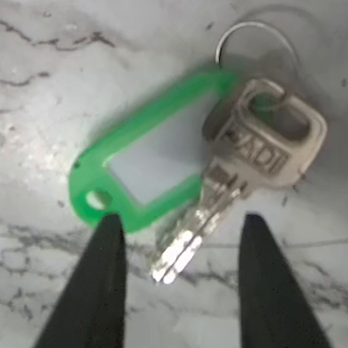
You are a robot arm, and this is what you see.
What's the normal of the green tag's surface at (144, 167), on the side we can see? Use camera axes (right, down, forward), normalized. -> x=-0.11, y=0.47, z=-0.87
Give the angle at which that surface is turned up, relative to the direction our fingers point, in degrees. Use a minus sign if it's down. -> 20
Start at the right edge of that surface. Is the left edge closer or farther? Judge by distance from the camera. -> farther
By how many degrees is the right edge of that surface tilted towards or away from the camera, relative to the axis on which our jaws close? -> towards by 6 degrees
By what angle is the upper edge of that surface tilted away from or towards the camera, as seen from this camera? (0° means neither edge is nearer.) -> towards by 28 degrees
